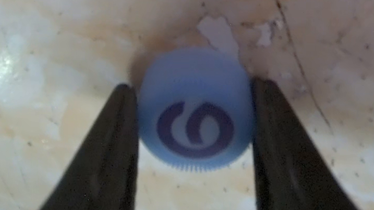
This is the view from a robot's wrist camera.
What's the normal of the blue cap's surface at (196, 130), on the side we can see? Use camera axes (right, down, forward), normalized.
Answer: [-0.05, 0.73, -0.68]
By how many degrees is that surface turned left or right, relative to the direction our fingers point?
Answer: left by 1 degree
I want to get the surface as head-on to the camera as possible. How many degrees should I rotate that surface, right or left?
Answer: turn it right by 2 degrees
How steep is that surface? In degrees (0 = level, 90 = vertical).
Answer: 3 degrees
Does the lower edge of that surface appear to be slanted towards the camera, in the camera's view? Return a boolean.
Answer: false
